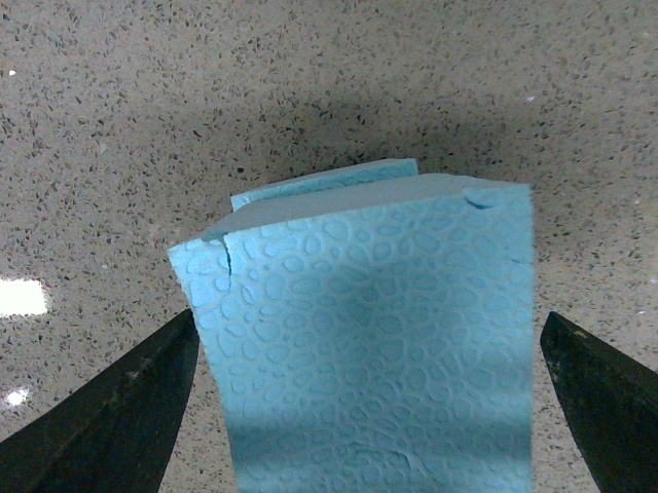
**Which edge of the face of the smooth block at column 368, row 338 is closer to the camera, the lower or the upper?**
upper

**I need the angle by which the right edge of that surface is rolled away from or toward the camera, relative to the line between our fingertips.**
2 degrees toward

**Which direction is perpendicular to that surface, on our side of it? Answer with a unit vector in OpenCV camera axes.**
x=-0.01, y=0.13, z=-0.99

